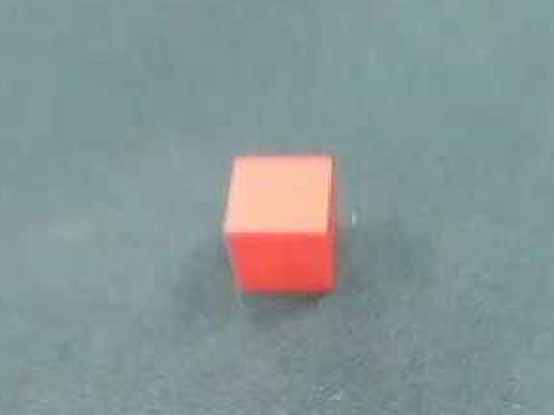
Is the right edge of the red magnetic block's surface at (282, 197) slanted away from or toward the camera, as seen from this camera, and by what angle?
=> Toward the camera by 5°
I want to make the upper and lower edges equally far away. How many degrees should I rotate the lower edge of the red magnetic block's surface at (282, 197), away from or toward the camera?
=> Turn it away from the camera by 43°
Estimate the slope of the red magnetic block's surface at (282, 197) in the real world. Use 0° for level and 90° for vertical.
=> 1°
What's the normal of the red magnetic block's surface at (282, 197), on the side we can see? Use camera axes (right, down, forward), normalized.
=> x=-0.07, y=-0.67, z=-0.74
